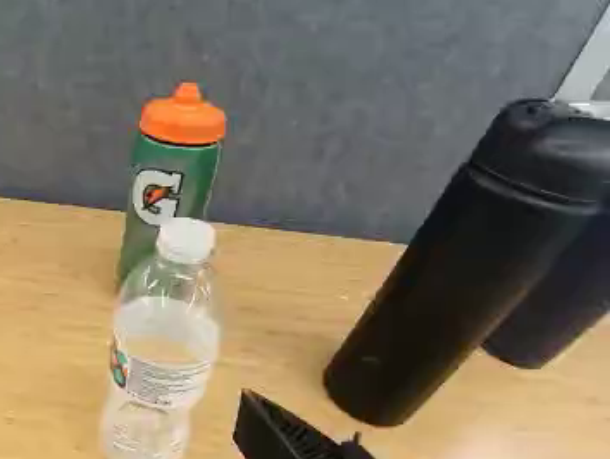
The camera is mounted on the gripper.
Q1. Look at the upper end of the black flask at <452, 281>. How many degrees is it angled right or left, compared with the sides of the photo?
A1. 32 deg right

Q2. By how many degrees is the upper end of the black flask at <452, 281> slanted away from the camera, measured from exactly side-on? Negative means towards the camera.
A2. -27

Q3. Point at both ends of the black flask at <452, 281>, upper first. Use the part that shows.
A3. <558, 103> and <361, 421>

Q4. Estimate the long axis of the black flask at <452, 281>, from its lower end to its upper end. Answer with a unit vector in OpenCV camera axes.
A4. x=0.26, y=-0.88, z=-0.40

